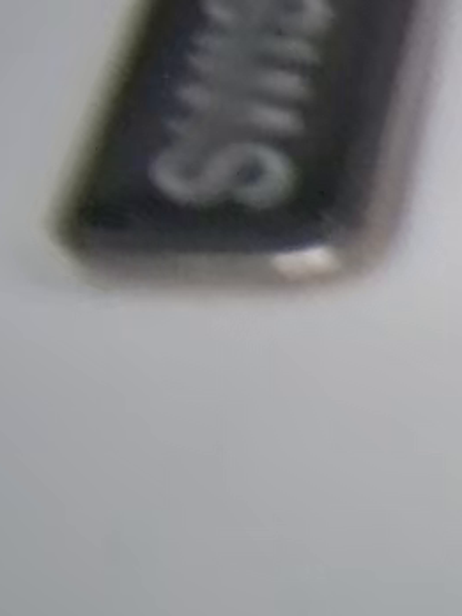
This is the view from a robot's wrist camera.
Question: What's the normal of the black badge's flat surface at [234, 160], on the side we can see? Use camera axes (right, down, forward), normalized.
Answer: [-0.44, -0.76, -0.48]

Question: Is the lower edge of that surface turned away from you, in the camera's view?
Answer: no

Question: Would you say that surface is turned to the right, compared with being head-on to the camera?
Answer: no

